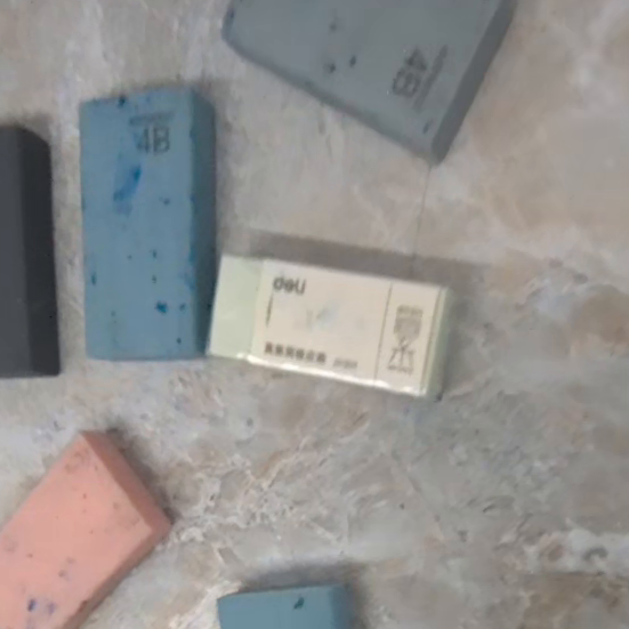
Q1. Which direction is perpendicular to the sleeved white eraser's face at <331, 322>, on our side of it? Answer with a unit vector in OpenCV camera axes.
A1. [-0.37, -0.14, -0.92]

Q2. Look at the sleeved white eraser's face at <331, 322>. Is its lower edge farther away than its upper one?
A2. No

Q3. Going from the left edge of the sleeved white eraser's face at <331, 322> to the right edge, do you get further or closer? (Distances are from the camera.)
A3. Closer

